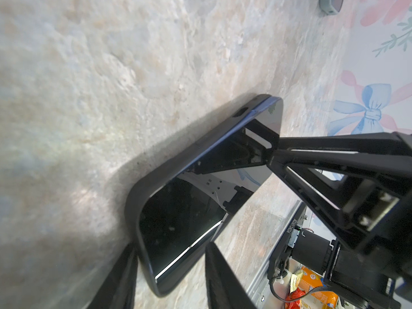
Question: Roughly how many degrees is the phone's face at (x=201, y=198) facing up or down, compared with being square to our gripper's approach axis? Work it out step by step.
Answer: Normal (right, down, forward): (0.78, 0.24, -0.58)
Fingers: (-0.17, -0.50, 0.85)
Result: Up by 11 deg.

